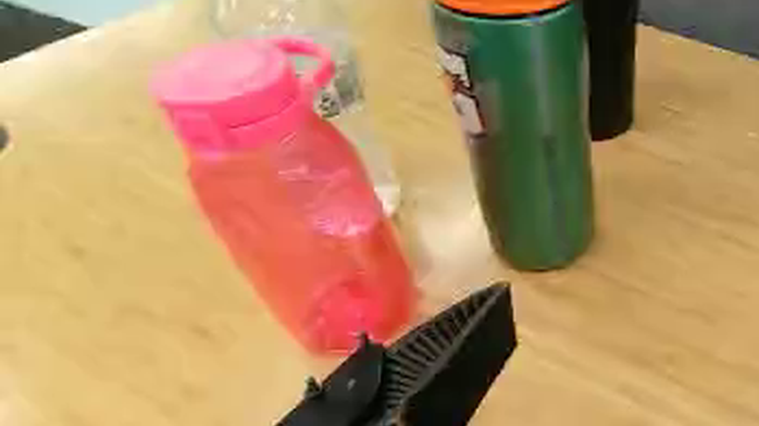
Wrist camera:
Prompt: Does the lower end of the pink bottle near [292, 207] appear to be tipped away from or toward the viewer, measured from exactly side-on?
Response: Away from the viewer.

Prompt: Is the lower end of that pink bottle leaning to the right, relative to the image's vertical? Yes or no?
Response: Yes.

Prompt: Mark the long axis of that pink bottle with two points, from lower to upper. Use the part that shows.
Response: [368, 349] and [209, 45]

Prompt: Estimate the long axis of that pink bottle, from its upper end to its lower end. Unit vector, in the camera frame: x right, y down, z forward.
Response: x=0.27, y=0.77, z=0.58

